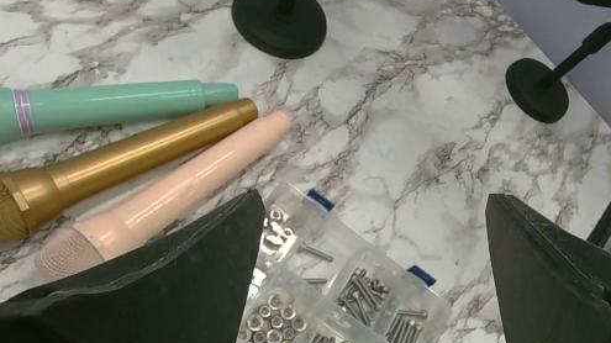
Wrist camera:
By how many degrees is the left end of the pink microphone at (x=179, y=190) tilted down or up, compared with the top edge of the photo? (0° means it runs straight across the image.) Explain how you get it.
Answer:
Ends: left (x=44, y=277); right (x=290, y=120)
Result: Down by 33°.
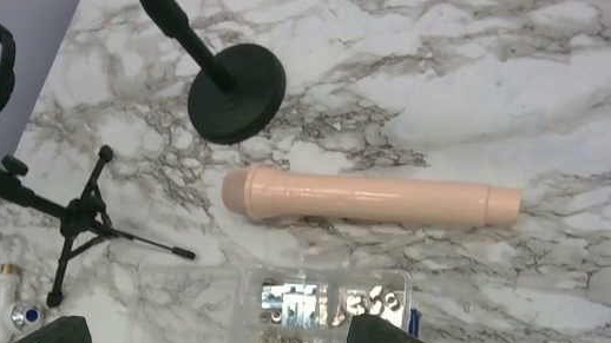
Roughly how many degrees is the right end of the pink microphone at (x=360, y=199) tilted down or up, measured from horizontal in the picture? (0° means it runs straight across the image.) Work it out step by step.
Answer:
Ends: right (x=519, y=209); left (x=222, y=190)
Result: Down by 4°.
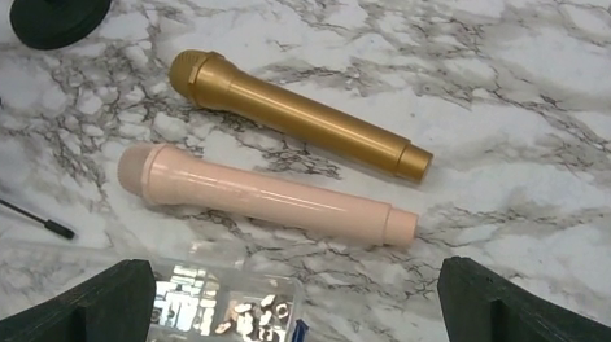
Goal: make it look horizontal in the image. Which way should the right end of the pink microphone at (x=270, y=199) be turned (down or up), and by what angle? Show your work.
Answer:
Ends: right (x=414, y=233); left (x=119, y=162)
Result: Turn it up by 14°.
